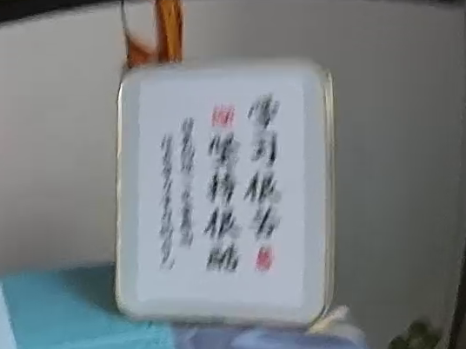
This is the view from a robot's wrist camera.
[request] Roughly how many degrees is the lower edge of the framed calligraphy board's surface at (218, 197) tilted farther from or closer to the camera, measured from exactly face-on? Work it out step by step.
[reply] Normal (right, down, forward): (-0.16, -0.17, -0.97)
Result: Closer by 7 deg.
